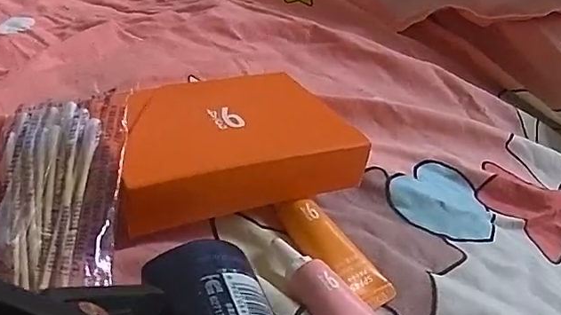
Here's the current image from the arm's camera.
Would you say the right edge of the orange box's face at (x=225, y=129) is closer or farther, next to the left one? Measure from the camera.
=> farther
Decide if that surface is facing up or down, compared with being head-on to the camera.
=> up
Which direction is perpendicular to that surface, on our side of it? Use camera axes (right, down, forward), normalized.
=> [0.15, -0.83, -0.54]
